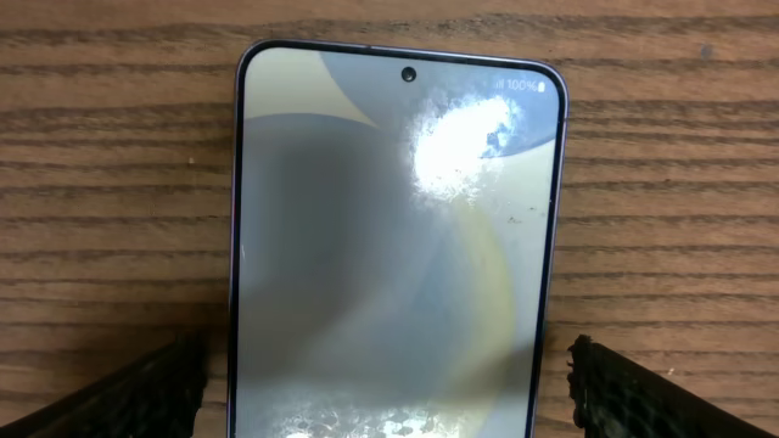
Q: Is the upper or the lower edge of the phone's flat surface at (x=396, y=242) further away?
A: lower
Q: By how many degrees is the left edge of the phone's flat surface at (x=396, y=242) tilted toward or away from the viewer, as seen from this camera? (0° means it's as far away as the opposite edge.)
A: toward by 6 degrees
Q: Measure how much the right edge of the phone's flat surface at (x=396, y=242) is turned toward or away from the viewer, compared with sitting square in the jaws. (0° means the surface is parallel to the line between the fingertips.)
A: away by 5 degrees
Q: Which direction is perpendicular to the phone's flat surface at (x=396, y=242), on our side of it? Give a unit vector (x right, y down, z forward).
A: (0.09, 0.11, -0.99)
